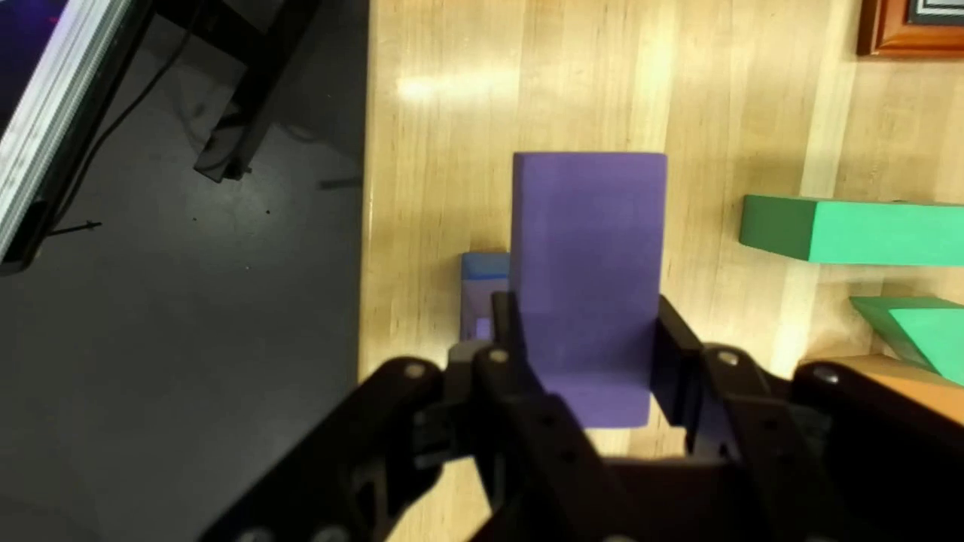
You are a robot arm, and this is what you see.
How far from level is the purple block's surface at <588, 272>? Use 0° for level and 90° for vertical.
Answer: 7°.
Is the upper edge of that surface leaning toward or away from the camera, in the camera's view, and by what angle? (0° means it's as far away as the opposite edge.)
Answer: 13° toward the camera.
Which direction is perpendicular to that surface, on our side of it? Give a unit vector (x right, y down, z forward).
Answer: x=0.00, y=0.21, z=-0.98
